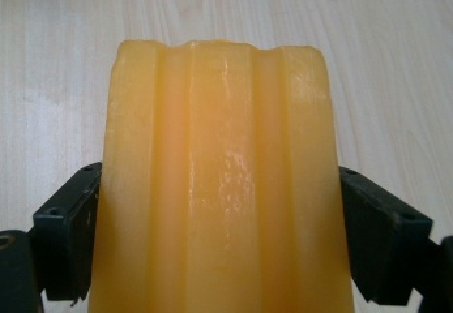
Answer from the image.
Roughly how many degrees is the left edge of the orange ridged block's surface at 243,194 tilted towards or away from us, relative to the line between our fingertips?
Towards us by 4 deg.

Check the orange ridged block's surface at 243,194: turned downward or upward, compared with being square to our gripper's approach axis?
Upward.

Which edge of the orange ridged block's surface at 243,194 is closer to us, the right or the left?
The left edge.

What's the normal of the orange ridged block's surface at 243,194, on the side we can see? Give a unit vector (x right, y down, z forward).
x=0.21, y=-0.21, z=-0.95

